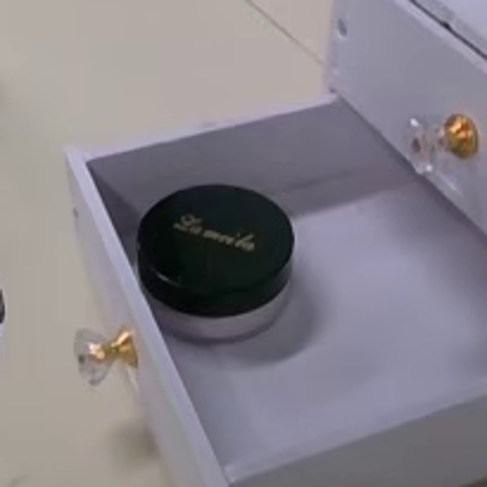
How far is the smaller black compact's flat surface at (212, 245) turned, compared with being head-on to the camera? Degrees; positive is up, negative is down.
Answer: 41
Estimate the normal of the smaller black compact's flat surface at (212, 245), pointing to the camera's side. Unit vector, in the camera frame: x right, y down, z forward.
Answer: [0.02, -0.65, -0.76]
